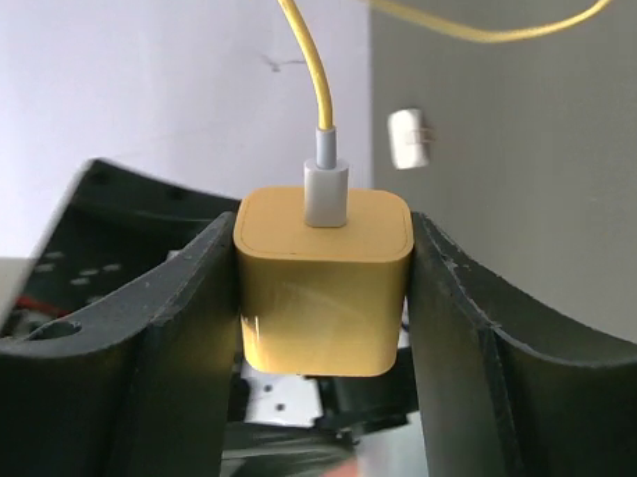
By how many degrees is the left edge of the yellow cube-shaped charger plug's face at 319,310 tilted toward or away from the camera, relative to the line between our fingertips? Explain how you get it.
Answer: Normal (right, down, forward): [-0.05, 0.64, -0.77]
Line between the fingertips: [1.00, 0.01, -0.02]
Result: Away from the camera by 1 degree
